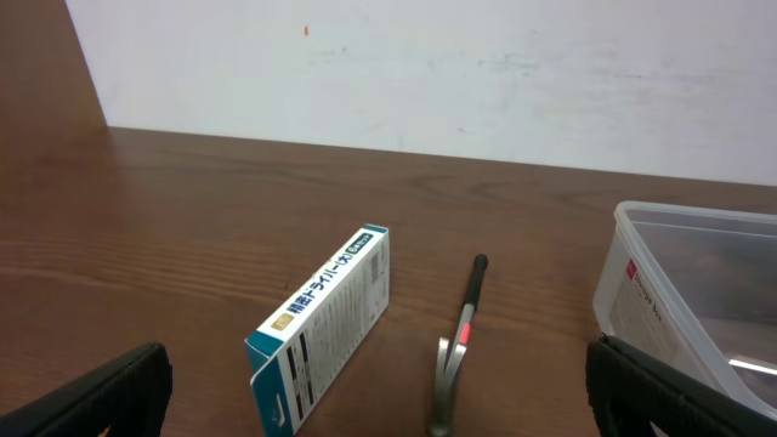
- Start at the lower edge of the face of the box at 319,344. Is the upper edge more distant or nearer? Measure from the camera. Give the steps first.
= Normal (right, down, forward): (0.90, 0.23, -0.38)
Result: nearer
